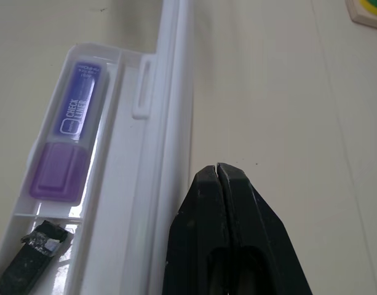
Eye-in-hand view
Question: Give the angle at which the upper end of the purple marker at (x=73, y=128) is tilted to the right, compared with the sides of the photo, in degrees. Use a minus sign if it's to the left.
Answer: 15

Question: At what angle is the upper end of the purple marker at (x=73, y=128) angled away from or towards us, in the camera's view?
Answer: away by 25°

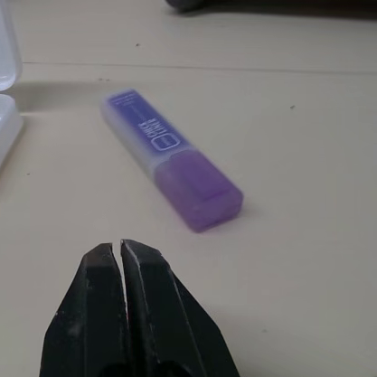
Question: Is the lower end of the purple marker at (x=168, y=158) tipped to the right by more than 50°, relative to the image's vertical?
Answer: no

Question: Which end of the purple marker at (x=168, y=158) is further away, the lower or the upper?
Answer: upper

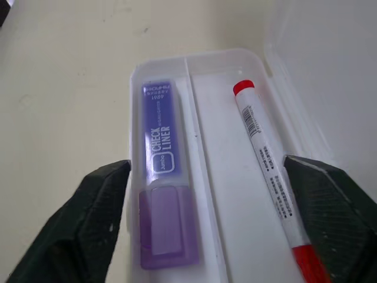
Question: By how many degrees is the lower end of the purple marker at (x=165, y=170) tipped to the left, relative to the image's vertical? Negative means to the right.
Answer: -3

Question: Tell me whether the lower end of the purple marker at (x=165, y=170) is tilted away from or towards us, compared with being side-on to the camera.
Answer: towards

